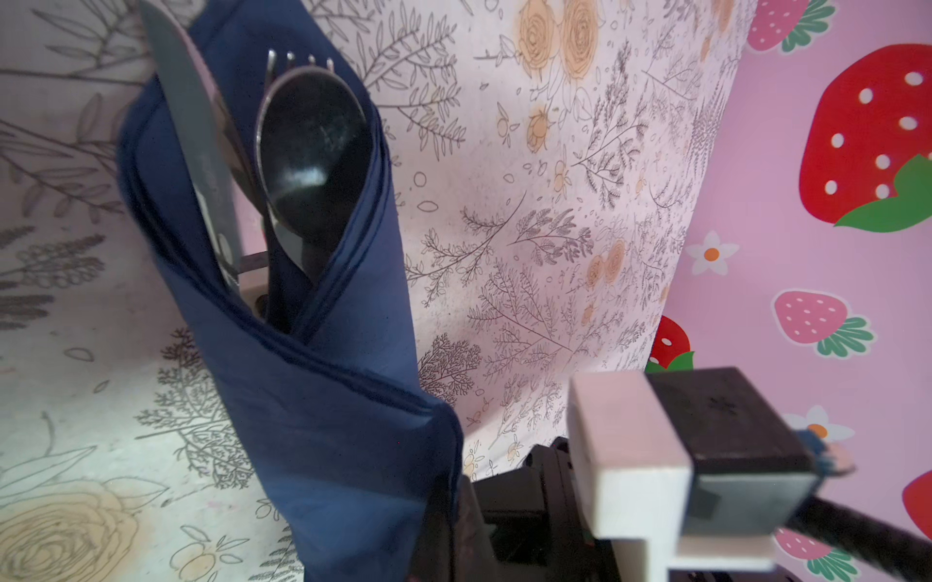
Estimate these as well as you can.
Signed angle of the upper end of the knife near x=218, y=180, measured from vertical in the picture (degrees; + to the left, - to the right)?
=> 17
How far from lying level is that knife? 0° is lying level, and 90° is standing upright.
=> 2 degrees
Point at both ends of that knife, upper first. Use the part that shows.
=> x=165, y=1 and x=257, y=310
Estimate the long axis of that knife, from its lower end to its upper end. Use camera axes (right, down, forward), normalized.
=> [-0.02, -0.93, -0.37]
